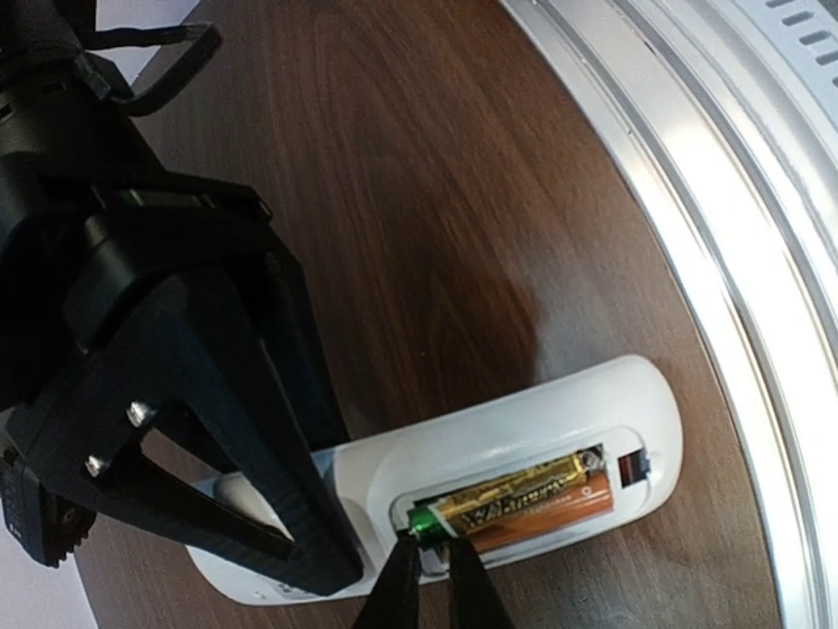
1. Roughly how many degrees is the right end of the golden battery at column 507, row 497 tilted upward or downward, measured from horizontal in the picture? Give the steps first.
Ends: right column 600, row 455; left column 411, row 532
Result: 22 degrees upward
